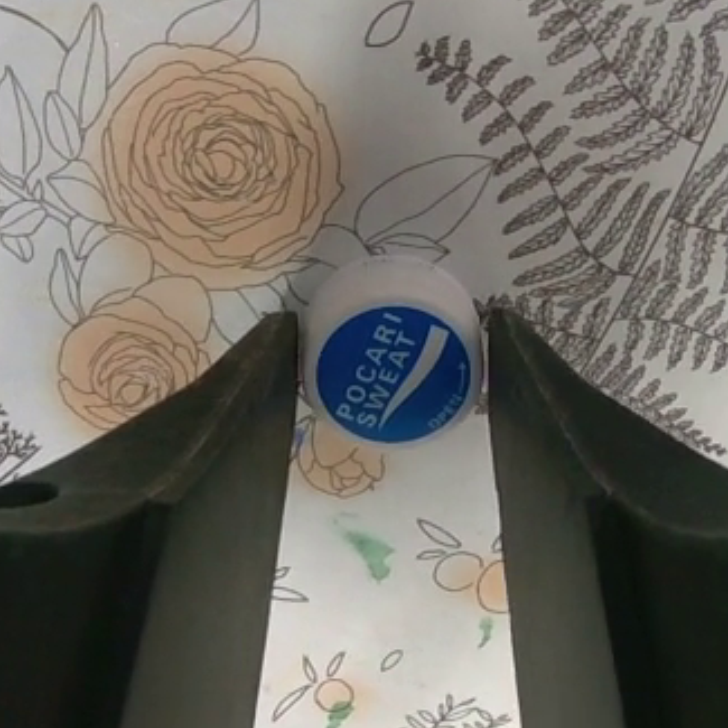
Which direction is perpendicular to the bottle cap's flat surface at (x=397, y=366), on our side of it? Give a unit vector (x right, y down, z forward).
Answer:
(0.00, 0.47, -0.89)
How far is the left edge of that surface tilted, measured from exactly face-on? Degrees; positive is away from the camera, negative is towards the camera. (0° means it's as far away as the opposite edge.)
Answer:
-3
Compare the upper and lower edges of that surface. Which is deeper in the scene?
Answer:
the lower edge
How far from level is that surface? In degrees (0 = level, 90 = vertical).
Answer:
0°
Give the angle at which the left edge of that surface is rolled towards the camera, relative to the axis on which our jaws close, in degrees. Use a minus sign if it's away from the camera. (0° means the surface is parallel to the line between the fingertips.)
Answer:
3
